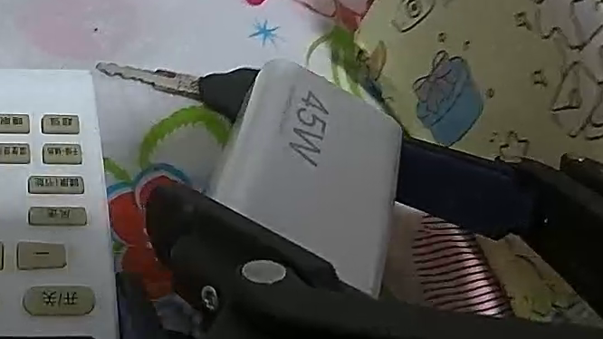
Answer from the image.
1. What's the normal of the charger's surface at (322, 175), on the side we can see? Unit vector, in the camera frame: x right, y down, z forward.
(0.45, -0.51, -0.73)
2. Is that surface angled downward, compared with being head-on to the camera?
No
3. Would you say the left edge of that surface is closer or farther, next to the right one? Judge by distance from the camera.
Closer
